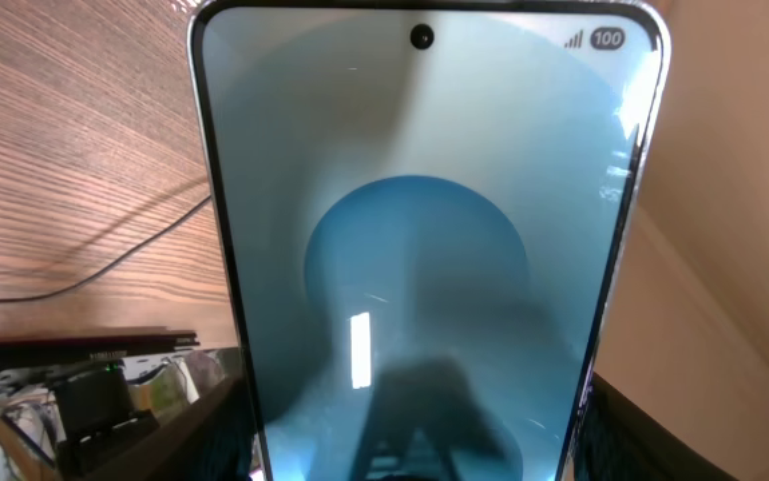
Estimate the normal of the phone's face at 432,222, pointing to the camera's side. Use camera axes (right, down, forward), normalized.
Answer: [-0.14, 0.38, -0.91]
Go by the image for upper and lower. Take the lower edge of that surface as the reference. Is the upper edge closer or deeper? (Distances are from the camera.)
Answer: closer
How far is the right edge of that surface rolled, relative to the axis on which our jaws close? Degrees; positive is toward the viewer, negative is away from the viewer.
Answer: 4
